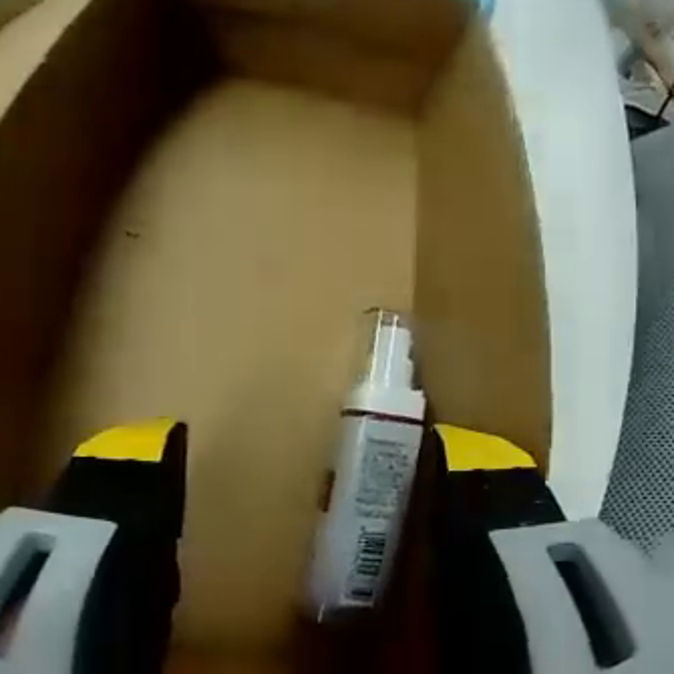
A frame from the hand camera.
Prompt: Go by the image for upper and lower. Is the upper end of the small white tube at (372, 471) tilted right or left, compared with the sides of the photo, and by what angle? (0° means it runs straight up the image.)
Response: right by 12°

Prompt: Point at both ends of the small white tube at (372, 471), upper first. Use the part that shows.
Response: (398, 312) and (334, 623)

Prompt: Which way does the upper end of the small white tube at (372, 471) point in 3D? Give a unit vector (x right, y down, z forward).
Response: [0.18, -0.94, 0.29]

